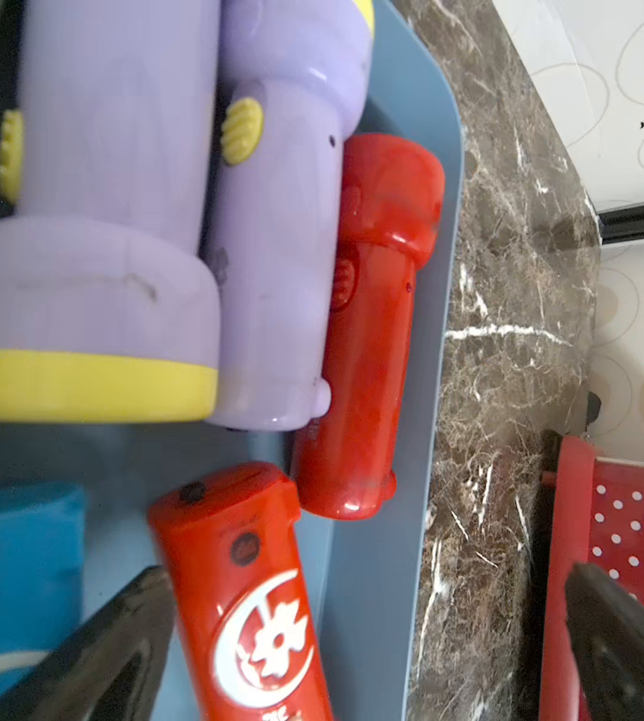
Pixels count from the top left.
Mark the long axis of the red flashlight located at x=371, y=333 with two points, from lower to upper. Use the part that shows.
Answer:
x=336, y=518 and x=407, y=139
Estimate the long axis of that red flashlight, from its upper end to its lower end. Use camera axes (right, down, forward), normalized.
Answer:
(-0.20, 0.98, 0.01)
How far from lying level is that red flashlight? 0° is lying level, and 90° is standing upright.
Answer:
6°
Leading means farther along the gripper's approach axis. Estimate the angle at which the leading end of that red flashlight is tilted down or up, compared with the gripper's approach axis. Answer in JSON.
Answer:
{"direction": "up", "degrees": 62}
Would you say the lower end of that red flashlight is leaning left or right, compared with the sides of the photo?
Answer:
Left
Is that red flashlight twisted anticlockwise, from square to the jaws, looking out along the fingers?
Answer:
No
